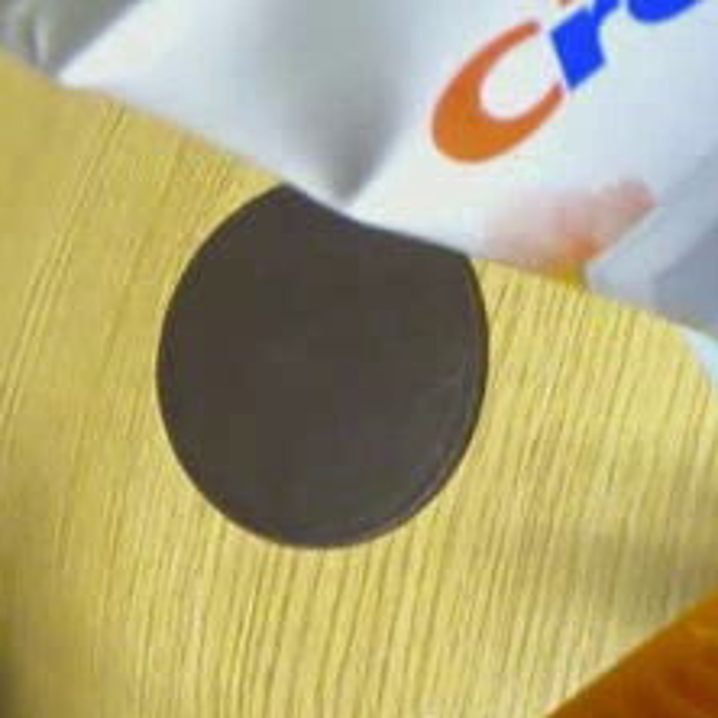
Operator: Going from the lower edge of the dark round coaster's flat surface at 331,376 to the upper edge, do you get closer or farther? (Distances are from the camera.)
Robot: Farther.
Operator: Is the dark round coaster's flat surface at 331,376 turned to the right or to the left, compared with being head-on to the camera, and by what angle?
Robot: To the left by 37°.
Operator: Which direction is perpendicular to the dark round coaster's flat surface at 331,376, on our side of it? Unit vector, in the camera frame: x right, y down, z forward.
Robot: x=-0.58, y=-0.19, z=-0.80
